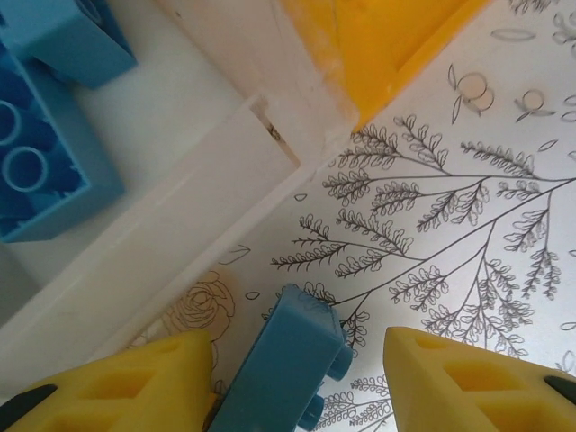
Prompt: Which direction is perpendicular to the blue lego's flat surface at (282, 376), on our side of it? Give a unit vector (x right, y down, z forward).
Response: (-0.04, -0.01, -1.00)

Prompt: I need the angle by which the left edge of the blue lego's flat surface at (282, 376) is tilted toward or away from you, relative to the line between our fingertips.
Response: 1° away.

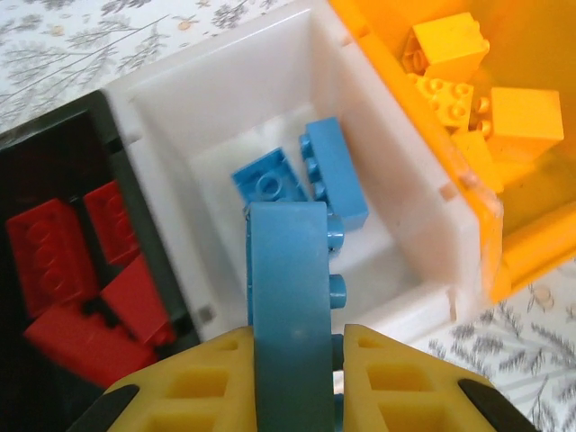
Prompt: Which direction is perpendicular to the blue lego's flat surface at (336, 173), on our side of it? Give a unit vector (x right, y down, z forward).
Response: (-0.04, -0.29, -0.96)

